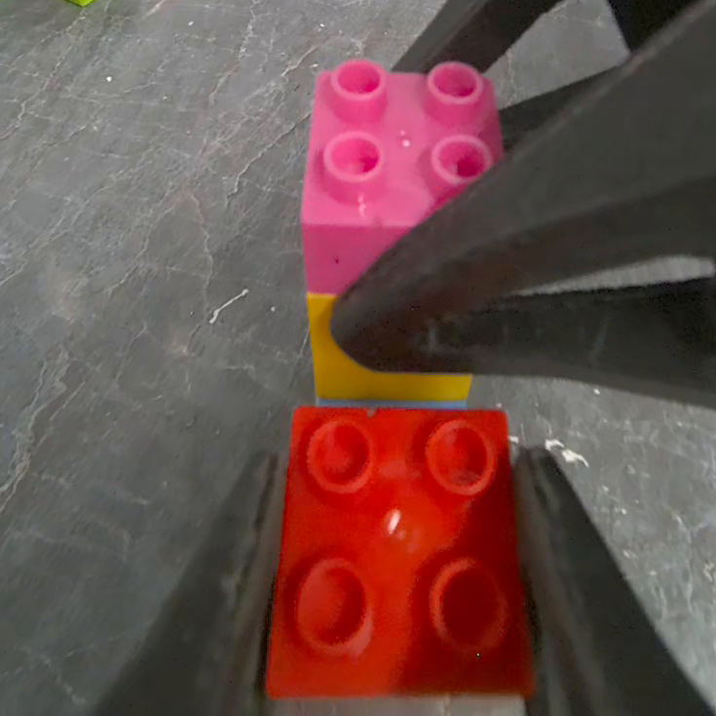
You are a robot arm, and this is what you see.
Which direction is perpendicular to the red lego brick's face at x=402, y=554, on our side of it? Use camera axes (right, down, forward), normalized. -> x=-0.02, y=-0.34, z=-0.94
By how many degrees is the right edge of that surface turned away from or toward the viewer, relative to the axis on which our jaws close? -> 2 degrees away
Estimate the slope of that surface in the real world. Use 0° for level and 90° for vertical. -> 7 degrees
